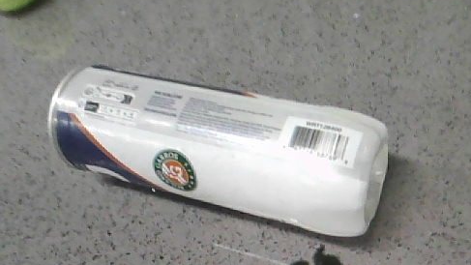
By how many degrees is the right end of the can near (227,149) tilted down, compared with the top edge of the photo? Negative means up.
15
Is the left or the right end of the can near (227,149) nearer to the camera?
right
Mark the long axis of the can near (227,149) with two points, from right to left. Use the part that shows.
(381,191) and (51,102)
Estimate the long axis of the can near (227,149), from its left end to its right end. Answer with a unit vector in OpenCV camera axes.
(0.89, 0.23, -0.41)
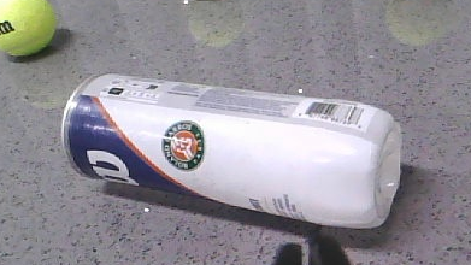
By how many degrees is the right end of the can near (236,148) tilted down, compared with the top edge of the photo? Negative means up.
10
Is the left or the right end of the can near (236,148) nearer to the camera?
right
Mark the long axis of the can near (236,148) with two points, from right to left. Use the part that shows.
(399,176) and (63,118)
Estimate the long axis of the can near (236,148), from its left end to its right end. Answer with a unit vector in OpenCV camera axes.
(0.88, 0.15, -0.45)
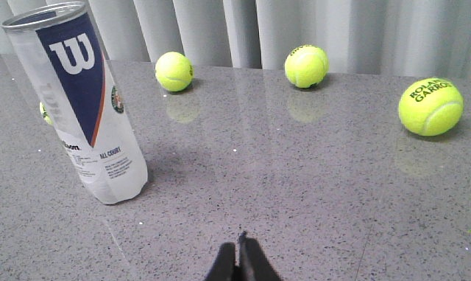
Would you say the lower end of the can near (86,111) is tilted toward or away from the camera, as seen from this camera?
away
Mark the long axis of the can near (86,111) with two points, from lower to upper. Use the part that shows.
(127,199) and (39,8)
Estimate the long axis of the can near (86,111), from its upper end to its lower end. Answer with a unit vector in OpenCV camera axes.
(0.13, 0.80, 0.59)
